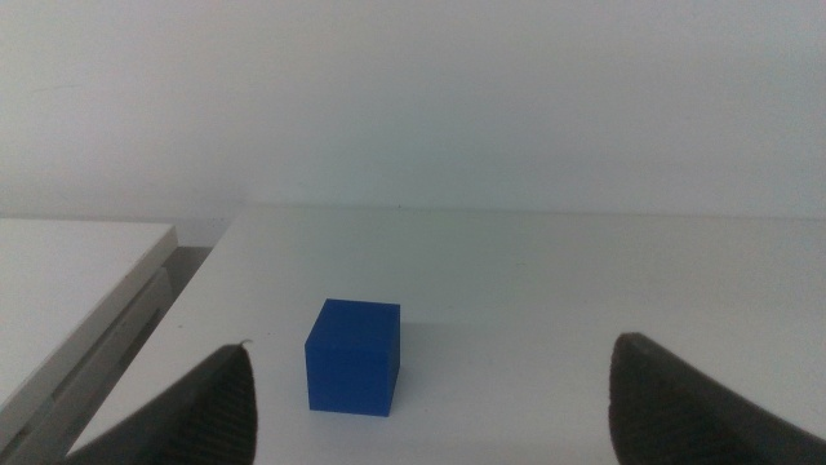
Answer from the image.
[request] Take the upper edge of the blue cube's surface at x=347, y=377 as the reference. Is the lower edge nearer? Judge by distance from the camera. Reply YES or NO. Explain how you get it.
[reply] Normal (right, down, forward): (-0.11, 0.49, -0.87)
Result: NO
